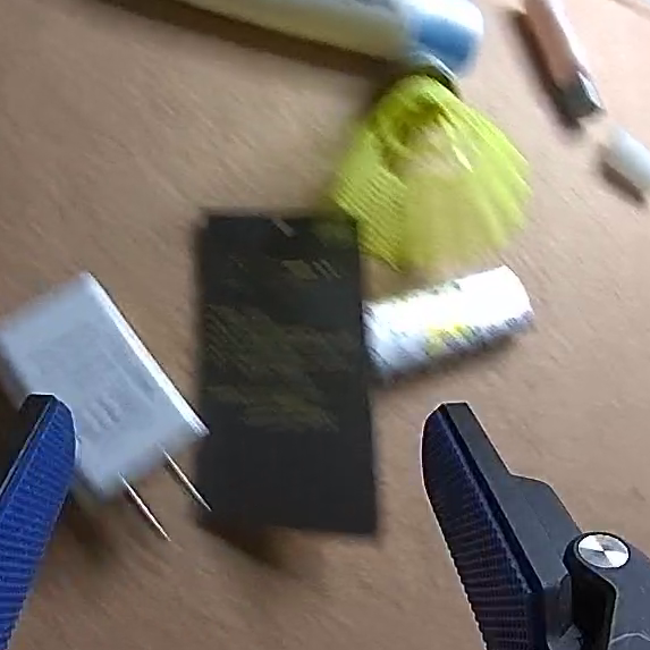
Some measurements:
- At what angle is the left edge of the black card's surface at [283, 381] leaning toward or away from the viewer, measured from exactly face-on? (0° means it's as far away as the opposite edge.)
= 16 deg toward
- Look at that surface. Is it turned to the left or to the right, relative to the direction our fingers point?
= Right
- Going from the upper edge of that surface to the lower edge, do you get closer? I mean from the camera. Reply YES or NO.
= YES
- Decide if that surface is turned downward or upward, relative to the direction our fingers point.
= Up
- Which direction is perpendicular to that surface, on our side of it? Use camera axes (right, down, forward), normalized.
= [0.31, -0.33, -0.89]
